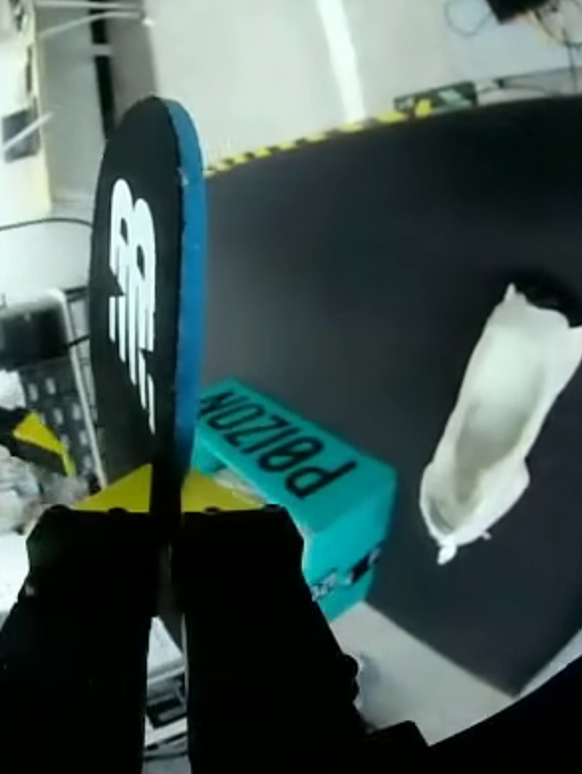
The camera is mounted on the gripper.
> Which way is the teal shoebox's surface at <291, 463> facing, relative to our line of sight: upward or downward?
upward
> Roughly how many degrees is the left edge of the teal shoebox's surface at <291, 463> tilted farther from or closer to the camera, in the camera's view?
2° closer to the camera
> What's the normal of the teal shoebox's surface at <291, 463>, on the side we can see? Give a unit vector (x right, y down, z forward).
x=-0.01, y=-0.89, z=-0.47
